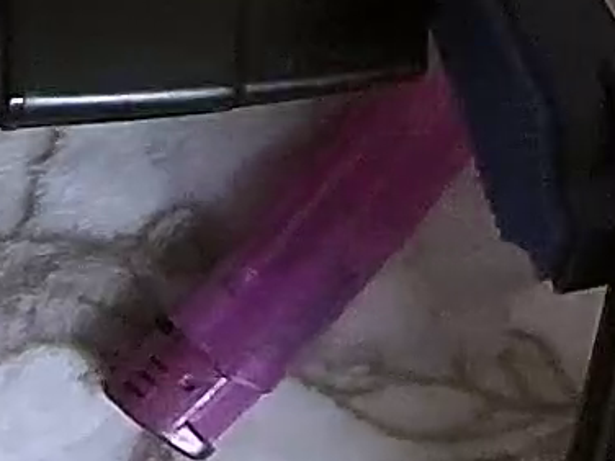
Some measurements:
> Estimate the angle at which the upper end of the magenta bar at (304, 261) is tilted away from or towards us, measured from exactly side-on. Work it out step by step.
Ends: upper (447, 79); lower (147, 431)
Axis, lower to upper (right, down, forward): x=0.61, y=-0.79, z=0.08
Result: away from us by 3 degrees
